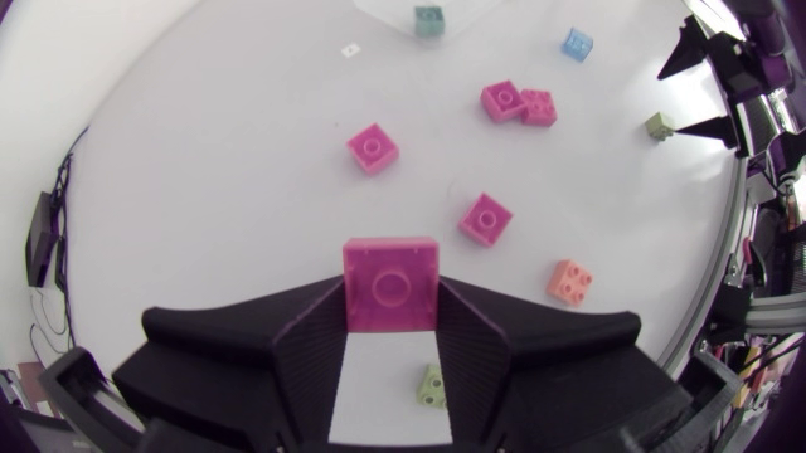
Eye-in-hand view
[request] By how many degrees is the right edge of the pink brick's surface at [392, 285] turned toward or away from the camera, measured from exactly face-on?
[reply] 0°
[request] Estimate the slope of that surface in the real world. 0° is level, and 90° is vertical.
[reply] 12°
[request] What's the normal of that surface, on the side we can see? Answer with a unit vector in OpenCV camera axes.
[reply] x=0.04, y=0.06, z=-1.00
